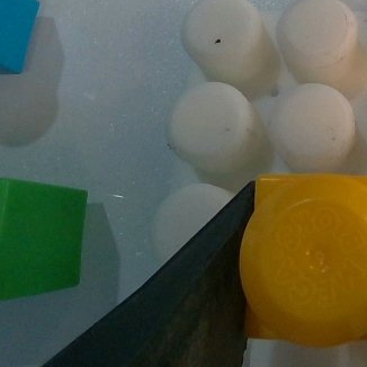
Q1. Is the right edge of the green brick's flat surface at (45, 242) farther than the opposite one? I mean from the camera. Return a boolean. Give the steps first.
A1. Normal (right, down, forward): (0.95, -0.03, -0.32)
Result: True

